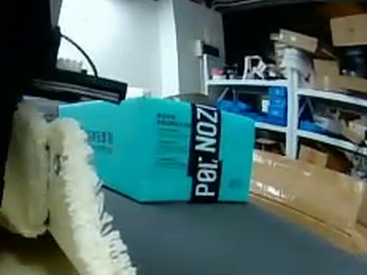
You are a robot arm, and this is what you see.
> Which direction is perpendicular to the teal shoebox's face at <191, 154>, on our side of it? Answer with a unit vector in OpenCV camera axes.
[0.62, 0.08, -0.78]
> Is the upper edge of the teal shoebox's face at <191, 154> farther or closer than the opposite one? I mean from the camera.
Closer
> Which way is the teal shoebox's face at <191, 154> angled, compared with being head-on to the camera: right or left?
Right
